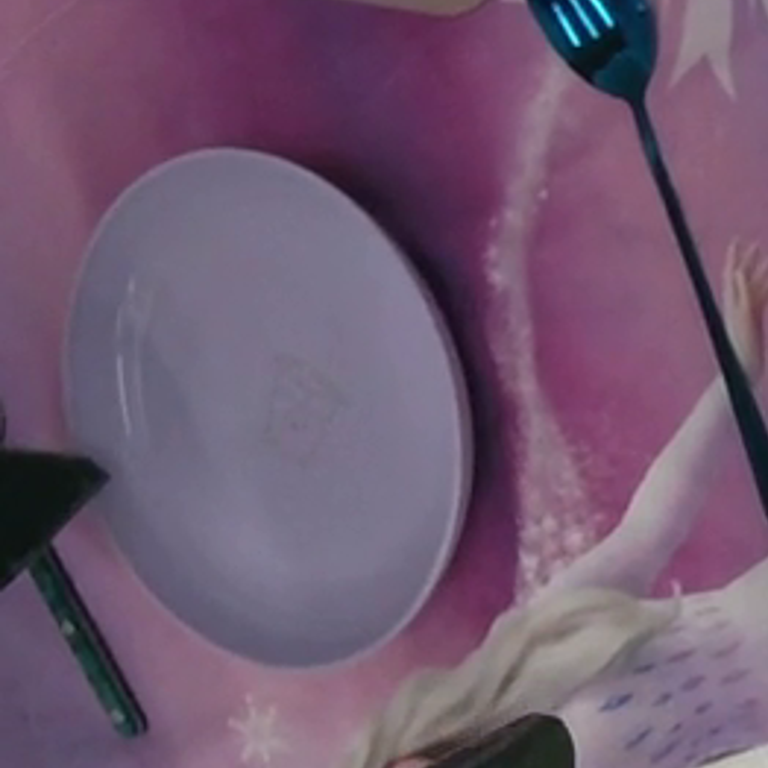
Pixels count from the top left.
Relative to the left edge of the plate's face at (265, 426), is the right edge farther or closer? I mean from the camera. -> Closer.
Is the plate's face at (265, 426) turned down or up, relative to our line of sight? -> Down.
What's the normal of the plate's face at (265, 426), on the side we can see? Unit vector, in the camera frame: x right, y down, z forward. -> (-0.69, 0.08, -0.72)
